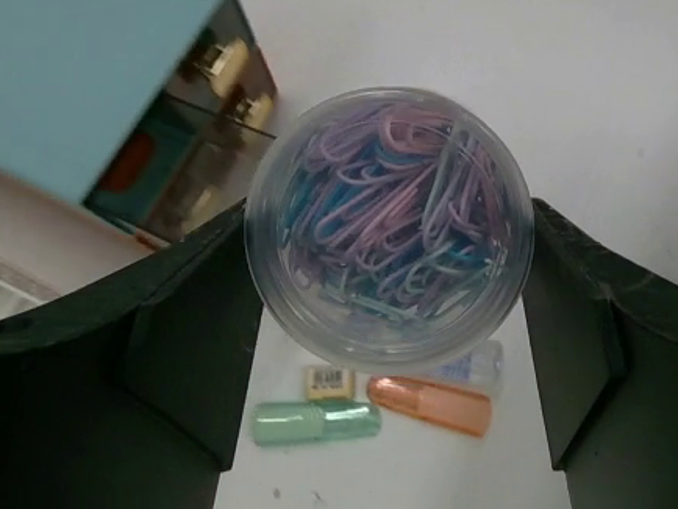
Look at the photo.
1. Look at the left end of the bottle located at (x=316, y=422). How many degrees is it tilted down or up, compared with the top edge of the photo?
4° down
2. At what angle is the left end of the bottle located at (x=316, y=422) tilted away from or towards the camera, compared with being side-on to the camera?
4° away
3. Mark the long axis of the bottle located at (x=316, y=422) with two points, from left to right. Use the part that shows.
(x=251, y=426) and (x=380, y=418)
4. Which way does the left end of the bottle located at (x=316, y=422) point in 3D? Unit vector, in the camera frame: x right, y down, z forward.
[-1.00, 0.03, 0.03]
